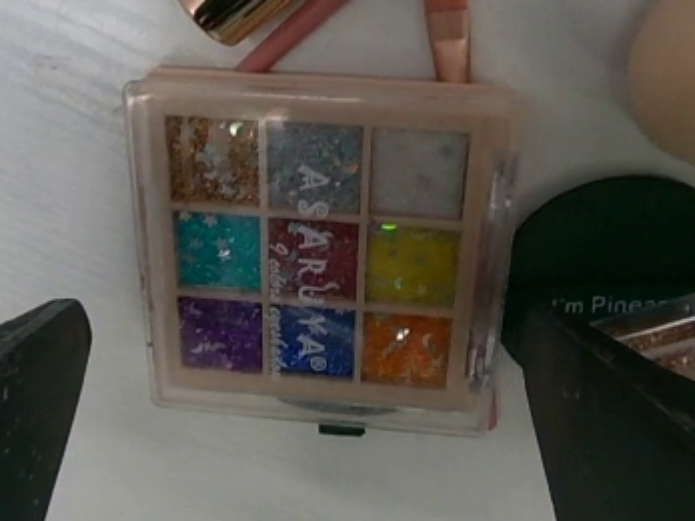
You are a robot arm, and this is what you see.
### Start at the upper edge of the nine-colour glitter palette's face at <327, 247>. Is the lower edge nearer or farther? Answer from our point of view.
farther

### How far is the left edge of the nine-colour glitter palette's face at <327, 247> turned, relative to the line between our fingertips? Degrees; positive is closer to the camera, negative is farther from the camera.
-4

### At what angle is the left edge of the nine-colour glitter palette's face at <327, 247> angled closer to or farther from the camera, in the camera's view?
farther by 5°

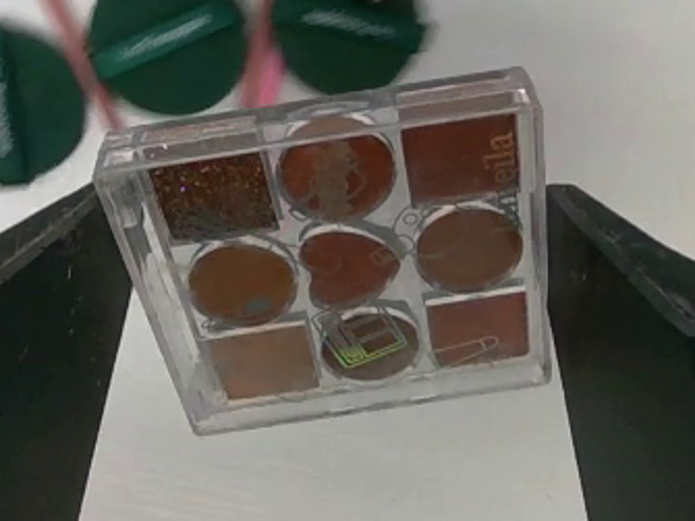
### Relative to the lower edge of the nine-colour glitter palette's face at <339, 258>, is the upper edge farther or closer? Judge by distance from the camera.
closer

